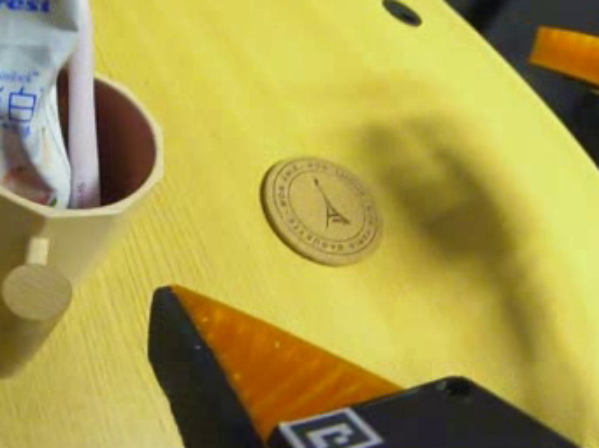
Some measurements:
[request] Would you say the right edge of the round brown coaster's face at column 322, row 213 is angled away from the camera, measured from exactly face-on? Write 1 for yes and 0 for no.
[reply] 1
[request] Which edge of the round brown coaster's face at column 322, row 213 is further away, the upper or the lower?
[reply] The upper edge.
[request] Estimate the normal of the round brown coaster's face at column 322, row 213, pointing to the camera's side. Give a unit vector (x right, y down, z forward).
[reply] x=0.53, y=-0.47, z=-0.70
